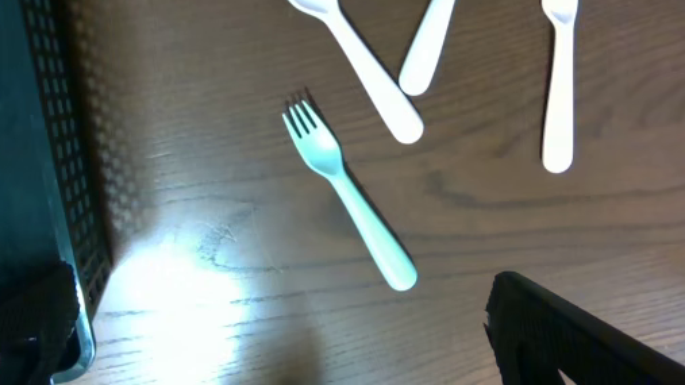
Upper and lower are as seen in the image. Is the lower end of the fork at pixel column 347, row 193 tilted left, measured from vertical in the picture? nope
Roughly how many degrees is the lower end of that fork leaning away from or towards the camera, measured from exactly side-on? 21 degrees away
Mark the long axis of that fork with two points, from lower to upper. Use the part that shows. column 410, row 288 and column 290, row 105
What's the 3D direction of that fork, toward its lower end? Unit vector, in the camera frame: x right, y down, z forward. [0.51, 0.79, 0.33]
